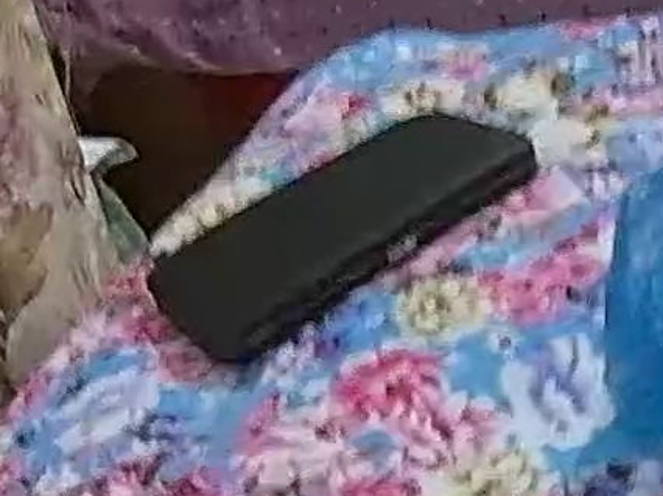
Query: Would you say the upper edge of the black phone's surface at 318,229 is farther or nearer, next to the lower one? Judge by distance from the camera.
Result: Farther.
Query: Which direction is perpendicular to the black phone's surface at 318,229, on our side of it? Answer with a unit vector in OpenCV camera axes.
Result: x=-0.26, y=-0.82, z=-0.51
